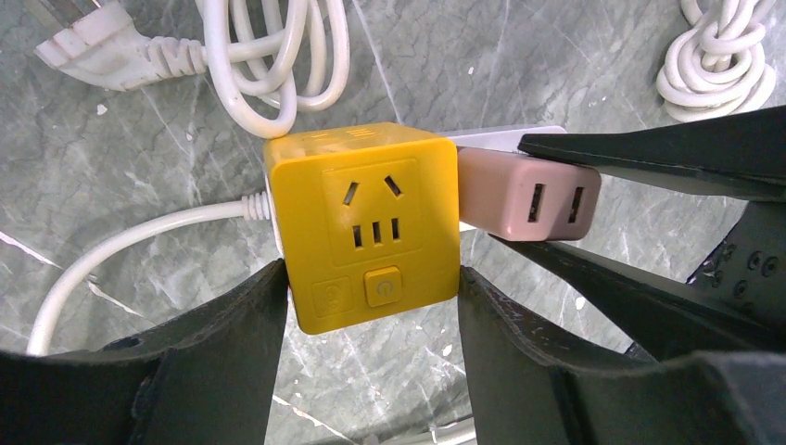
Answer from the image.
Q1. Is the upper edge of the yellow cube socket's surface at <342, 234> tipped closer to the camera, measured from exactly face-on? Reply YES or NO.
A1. YES

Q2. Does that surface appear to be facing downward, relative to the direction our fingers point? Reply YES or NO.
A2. NO

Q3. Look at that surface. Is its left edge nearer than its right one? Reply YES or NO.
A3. YES

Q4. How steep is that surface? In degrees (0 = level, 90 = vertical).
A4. 2 degrees

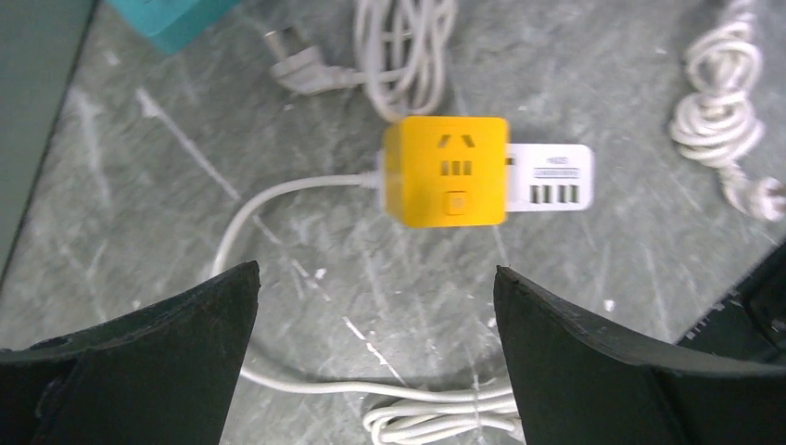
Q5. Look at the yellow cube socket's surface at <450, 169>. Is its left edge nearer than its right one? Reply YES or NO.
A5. YES

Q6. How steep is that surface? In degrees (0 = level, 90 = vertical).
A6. 2 degrees

